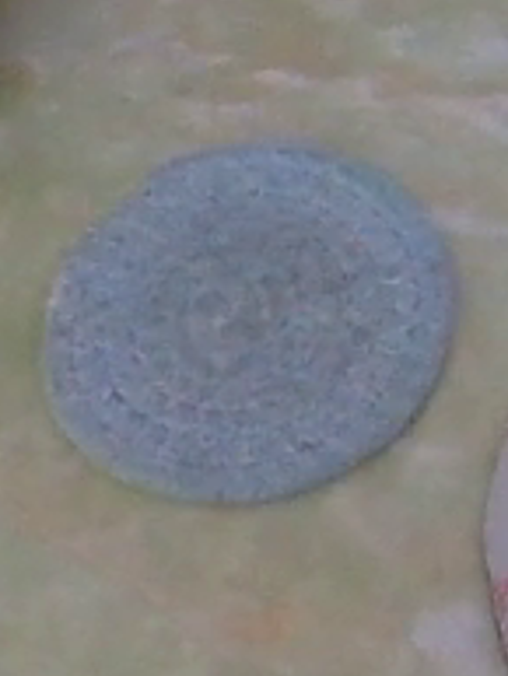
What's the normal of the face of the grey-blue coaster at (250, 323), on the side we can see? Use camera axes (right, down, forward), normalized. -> (-0.13, -0.58, -0.81)
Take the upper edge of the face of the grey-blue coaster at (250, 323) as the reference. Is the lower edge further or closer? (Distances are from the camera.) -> closer
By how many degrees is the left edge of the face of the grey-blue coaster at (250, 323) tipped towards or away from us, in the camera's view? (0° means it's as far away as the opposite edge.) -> away from us by 9 deg
